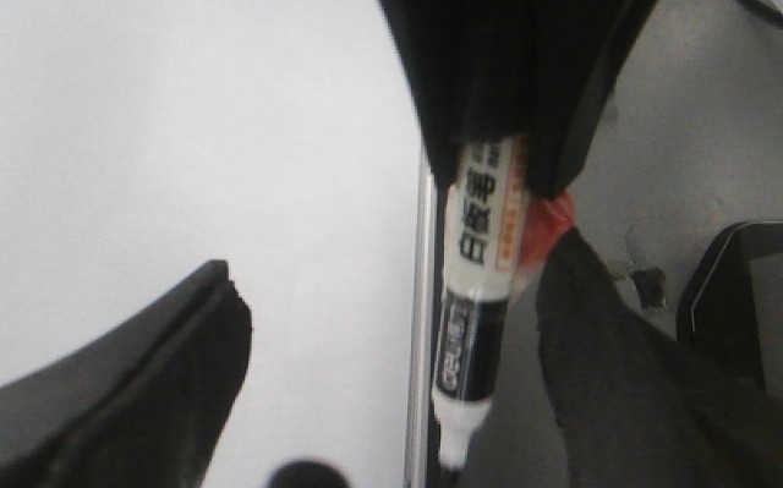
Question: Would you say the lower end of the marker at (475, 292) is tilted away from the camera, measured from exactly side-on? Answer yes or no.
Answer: yes

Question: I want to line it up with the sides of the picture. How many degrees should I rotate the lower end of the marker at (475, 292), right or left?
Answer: turn it right by 8°

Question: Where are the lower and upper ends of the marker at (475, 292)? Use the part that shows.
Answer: (451, 470) and (498, 133)

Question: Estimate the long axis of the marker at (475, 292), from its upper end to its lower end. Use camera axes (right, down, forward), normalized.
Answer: (-0.07, 0.88, 0.46)

